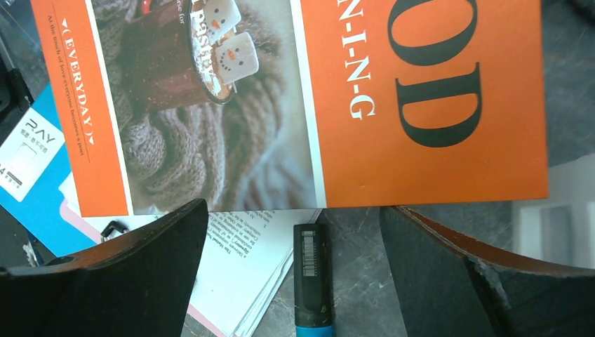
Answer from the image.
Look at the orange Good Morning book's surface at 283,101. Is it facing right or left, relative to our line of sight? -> Left
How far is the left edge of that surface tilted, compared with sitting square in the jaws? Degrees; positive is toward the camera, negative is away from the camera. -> -22
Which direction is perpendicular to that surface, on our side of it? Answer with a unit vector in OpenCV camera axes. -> [-0.37, 0.16, -0.92]
